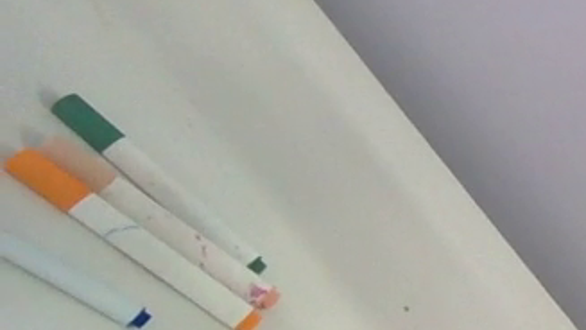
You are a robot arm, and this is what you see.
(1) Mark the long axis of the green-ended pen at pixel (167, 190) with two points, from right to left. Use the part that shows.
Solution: (262, 269) and (58, 101)
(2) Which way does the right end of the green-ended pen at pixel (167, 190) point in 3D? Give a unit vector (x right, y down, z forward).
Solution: [0.69, 0.71, -0.10]
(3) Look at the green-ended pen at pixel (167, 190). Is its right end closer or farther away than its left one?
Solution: Closer
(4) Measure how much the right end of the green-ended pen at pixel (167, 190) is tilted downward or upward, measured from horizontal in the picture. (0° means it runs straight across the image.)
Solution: Down by 39°
